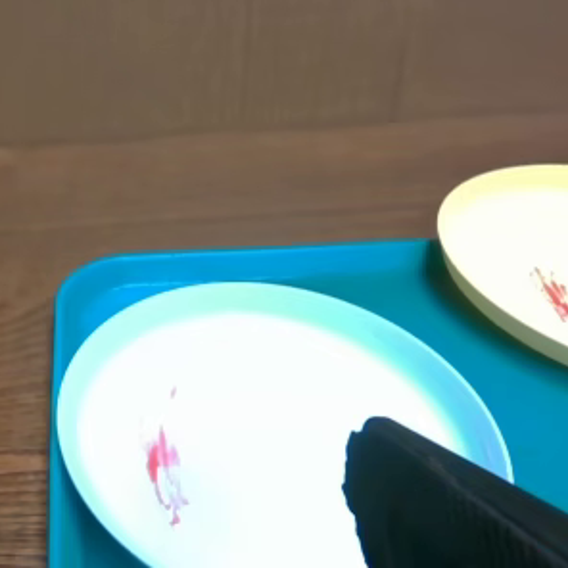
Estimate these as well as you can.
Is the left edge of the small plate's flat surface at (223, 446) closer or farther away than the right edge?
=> closer
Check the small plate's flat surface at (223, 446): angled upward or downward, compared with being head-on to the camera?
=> upward
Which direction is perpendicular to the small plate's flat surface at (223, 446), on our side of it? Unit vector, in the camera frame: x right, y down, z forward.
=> (0.15, -0.79, -0.59)
